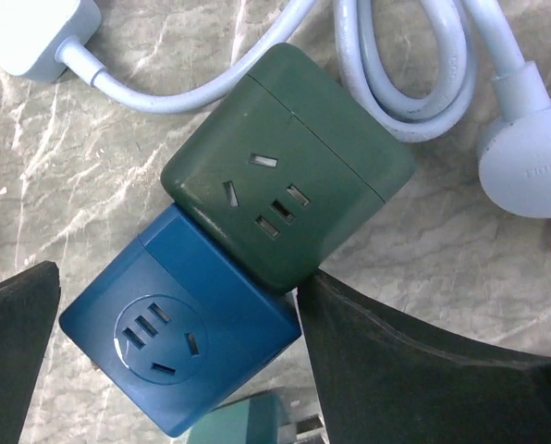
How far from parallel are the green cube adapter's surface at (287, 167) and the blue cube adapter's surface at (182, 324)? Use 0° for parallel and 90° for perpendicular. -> 0°
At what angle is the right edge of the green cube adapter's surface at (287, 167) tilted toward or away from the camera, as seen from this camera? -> away by 5°
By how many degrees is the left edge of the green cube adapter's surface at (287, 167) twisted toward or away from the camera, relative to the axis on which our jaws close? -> away by 8°
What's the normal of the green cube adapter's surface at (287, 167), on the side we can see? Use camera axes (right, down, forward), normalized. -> [0.07, 0.15, -0.99]
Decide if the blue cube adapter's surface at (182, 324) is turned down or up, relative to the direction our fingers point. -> up
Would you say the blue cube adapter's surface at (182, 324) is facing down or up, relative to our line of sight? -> down
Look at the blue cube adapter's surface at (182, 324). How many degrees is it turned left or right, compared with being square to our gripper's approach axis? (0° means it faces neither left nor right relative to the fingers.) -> left by 10°
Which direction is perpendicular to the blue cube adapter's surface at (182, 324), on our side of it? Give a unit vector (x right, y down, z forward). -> [0.07, 0.16, -0.99]
